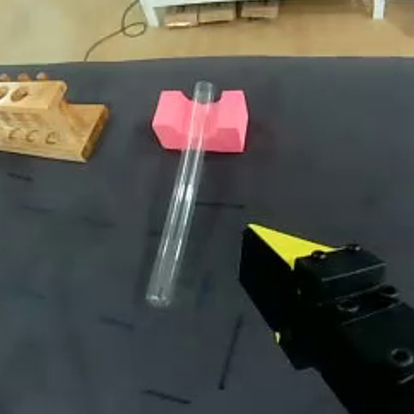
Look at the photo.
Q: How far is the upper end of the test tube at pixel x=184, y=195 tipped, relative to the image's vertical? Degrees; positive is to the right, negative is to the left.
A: 12
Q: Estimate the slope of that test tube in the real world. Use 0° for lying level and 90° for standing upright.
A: 9°.
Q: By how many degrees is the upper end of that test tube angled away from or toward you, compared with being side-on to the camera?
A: Away from me by 18°.
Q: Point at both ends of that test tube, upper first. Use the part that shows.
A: x=205, y=81 and x=158, y=307
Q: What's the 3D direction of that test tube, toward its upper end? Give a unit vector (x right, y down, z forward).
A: x=0.17, y=-0.95, z=0.26
